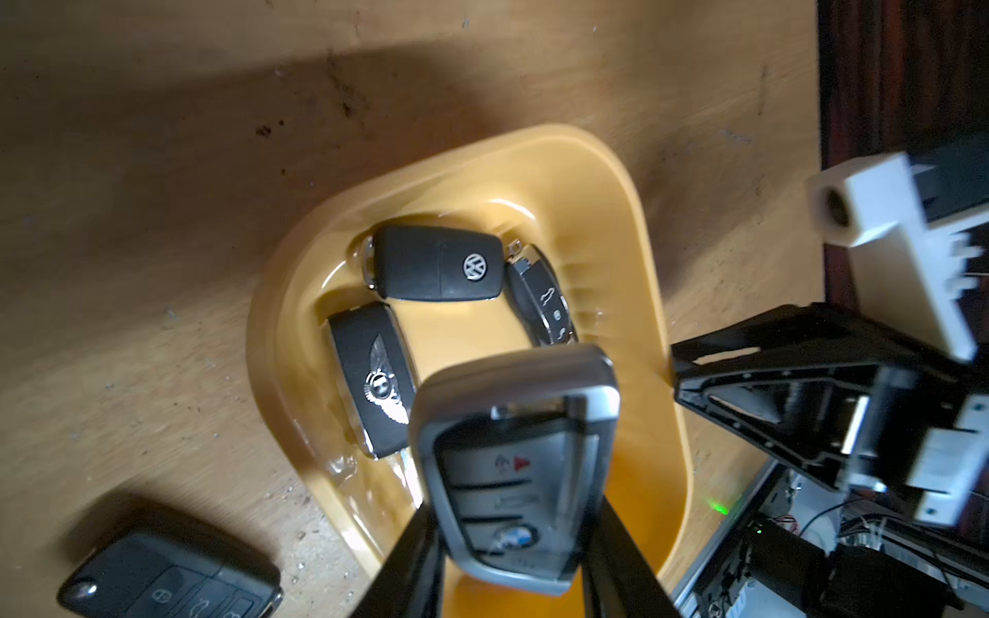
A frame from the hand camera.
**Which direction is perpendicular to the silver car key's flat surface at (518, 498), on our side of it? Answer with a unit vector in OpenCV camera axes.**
[-0.03, 0.45, -0.89]

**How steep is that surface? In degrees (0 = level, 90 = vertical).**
37°

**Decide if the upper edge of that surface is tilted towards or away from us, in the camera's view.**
towards

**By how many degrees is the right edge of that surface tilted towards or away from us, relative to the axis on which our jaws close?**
0°

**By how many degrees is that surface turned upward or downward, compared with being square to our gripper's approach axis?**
1° down

